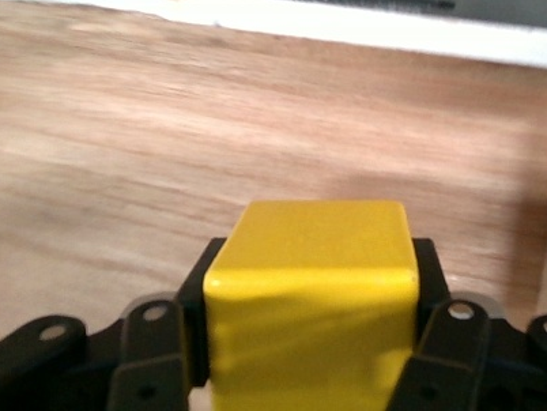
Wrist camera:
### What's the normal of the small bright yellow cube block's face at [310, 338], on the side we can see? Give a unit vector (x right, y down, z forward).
x=-0.08, y=0.37, z=-0.93

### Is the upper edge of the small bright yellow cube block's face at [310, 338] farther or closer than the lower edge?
closer

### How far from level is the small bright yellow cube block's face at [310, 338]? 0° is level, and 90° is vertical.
8°

